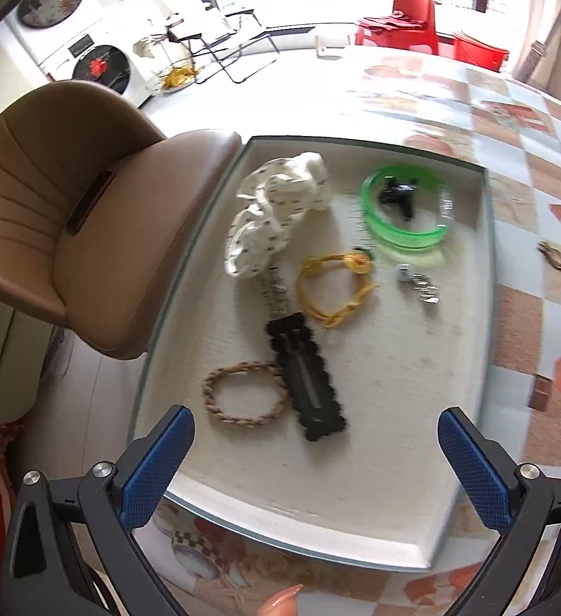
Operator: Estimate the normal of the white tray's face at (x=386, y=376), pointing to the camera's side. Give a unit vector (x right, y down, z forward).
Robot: (-0.23, -0.31, -0.92)
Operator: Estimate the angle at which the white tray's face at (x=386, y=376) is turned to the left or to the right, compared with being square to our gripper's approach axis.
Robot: Left by 9 degrees
